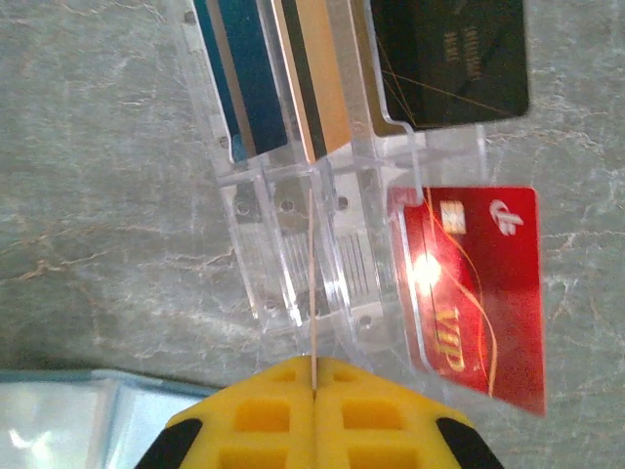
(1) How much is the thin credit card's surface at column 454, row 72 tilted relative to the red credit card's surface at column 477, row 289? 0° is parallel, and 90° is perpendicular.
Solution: 1 degree
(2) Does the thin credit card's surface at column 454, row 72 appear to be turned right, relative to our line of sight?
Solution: no
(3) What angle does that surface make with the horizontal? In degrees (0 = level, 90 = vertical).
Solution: 54 degrees
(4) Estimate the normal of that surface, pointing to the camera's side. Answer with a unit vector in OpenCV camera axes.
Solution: (-0.74, 0.34, -0.59)
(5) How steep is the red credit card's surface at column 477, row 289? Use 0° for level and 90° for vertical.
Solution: 53 degrees
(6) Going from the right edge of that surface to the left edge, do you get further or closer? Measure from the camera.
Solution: further
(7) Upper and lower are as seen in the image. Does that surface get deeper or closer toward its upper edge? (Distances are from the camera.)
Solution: closer
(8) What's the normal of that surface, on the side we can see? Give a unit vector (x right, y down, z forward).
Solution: (-0.73, 0.35, -0.59)
